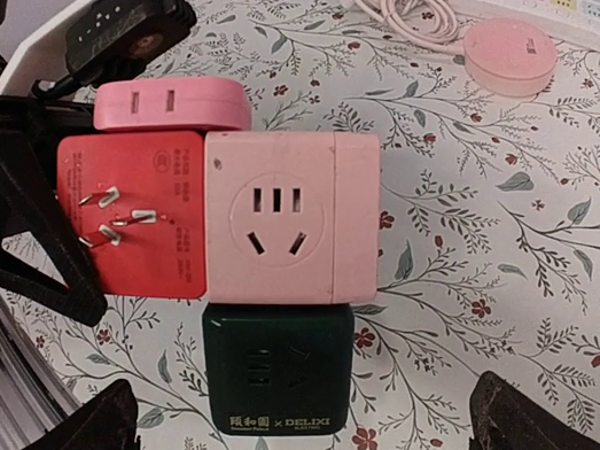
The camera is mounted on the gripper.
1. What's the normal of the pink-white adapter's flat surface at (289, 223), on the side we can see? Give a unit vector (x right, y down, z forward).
x=0.03, y=0.13, z=-0.99
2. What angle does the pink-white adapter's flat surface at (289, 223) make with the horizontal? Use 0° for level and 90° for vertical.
38°
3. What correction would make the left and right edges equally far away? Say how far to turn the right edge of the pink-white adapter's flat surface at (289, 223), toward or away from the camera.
0°
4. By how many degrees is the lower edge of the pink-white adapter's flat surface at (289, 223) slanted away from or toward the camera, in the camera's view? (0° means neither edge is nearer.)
away from the camera by 7°
